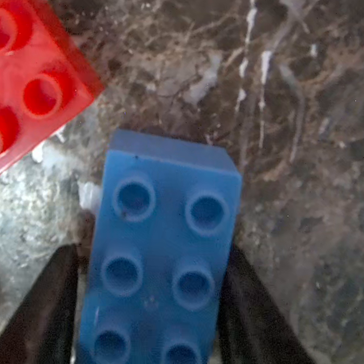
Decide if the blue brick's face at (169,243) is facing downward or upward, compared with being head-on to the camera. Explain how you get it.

Normal (right, down, forward): (0.06, 0.33, -0.94)
Result: Down

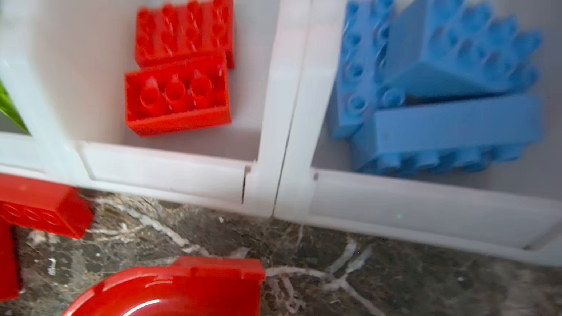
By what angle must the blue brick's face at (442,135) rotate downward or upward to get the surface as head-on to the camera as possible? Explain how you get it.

Normal (right, down, forward): (0.11, -0.25, -0.96)
Result: Turn it 18° down

